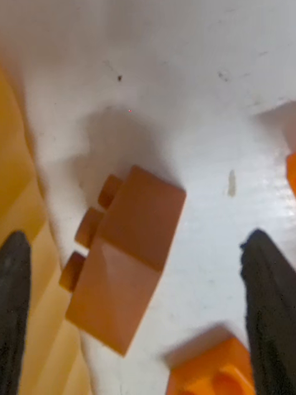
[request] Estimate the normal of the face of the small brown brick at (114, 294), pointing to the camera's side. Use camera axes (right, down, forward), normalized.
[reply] x=-0.25, y=0.56, z=-0.79
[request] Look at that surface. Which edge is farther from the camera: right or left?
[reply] left
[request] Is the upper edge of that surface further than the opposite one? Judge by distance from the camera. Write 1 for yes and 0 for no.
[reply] 0
